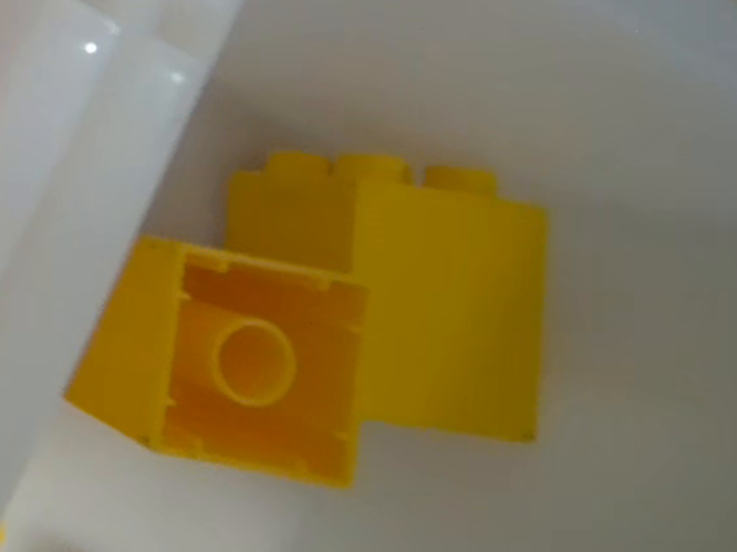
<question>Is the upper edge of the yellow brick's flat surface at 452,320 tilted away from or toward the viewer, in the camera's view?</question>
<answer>toward the viewer</answer>
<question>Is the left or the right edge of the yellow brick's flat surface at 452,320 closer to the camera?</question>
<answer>the left edge</answer>
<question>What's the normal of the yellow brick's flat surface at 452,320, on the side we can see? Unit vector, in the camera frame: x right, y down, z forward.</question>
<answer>[0.61, 0.11, -0.78]</answer>
